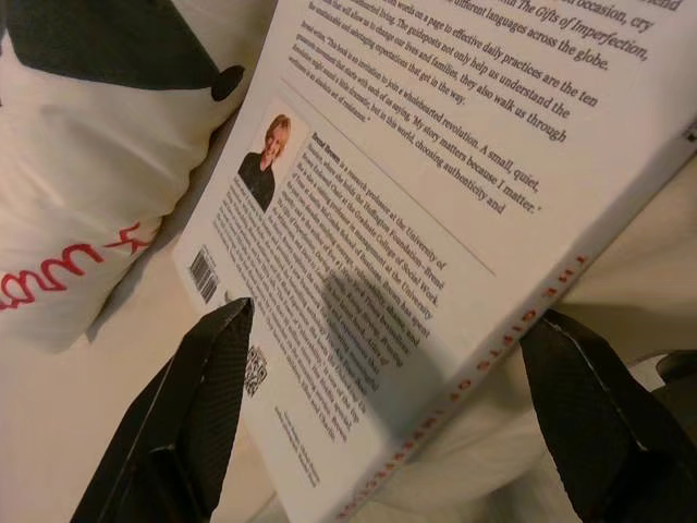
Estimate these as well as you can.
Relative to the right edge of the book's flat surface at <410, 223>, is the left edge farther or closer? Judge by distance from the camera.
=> Farther
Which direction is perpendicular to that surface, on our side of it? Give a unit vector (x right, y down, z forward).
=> [-0.74, -0.06, -0.66]
